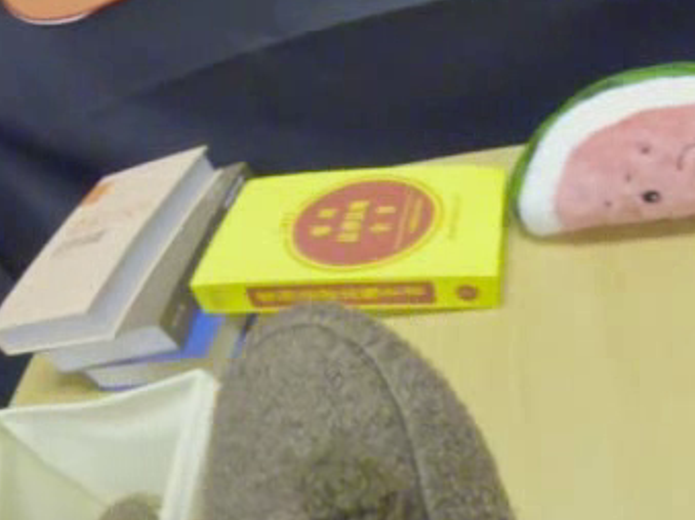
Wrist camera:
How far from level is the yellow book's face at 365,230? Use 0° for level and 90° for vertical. 10°
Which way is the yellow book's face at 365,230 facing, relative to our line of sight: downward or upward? Up
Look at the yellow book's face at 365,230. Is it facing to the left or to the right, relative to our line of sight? Left
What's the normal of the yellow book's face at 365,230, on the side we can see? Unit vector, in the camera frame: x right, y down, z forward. [-0.20, -0.73, -0.65]
